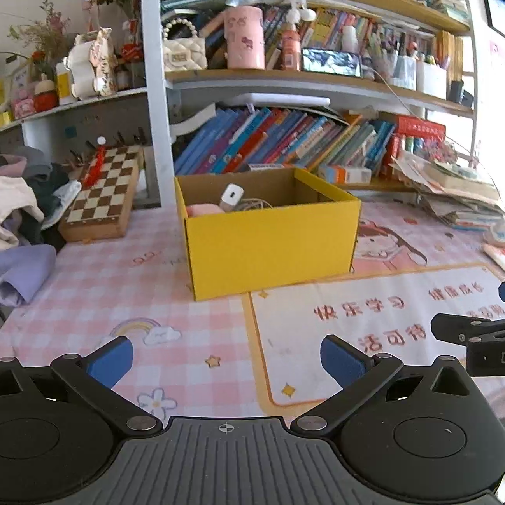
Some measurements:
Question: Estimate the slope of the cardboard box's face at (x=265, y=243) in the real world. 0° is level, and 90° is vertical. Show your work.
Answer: Normal (right, down, forward): x=0.27, y=0.48, z=-0.83
Up: x=0.00, y=-0.87, z=-0.49
Result: 89°

